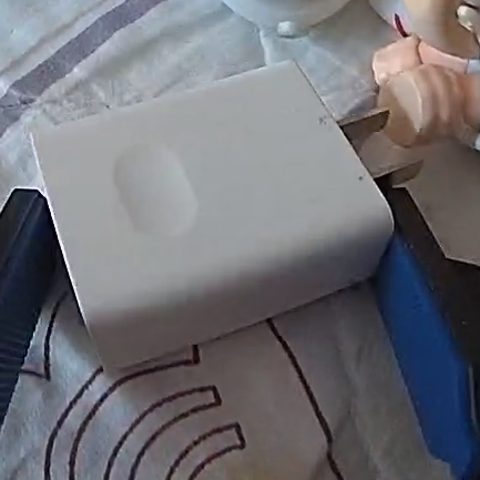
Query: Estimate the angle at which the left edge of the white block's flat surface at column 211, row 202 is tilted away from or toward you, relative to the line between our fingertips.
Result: 0 degrees
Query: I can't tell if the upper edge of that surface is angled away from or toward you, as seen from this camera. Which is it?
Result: Away
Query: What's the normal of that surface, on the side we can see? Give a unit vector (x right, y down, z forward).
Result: x=0.06, y=-0.46, z=-0.88
